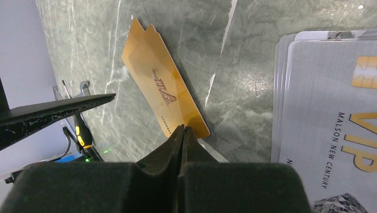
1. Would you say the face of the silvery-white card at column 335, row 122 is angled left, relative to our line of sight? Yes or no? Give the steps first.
Normal (right, down, forward): [-0.73, 0.28, -0.62]
Result: Yes.
